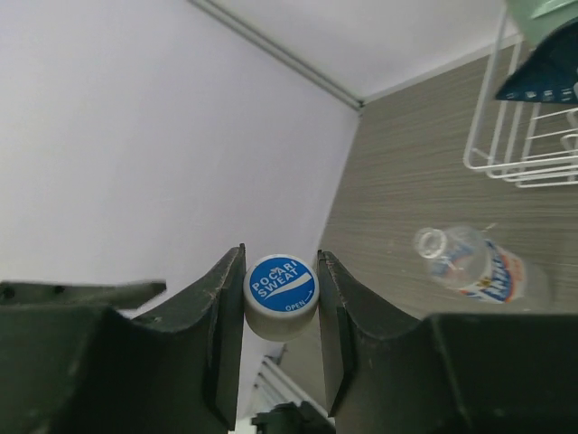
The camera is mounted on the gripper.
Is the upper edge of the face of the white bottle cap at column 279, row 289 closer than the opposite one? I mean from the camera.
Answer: no
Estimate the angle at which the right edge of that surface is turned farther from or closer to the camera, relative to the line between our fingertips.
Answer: farther from the camera by 6 degrees
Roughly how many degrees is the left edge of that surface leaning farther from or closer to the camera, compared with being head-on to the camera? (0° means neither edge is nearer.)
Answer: closer to the camera by 6 degrees
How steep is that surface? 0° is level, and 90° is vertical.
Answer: 62 degrees
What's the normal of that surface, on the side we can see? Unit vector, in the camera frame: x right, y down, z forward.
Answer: x=0.11, y=-0.73, z=-0.67
